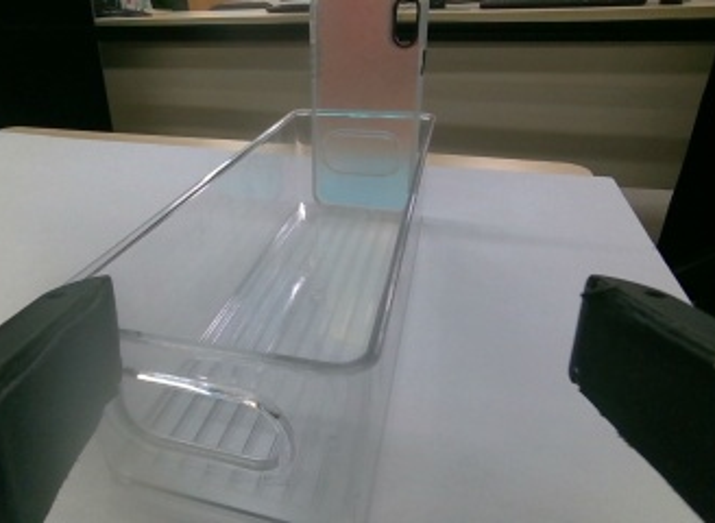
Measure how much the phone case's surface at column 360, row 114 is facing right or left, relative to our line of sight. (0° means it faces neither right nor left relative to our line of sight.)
Left by 12°.
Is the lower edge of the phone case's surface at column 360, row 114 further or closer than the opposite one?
Further.
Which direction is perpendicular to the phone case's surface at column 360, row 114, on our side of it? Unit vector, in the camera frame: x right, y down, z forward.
[-0.21, 0.49, -0.84]
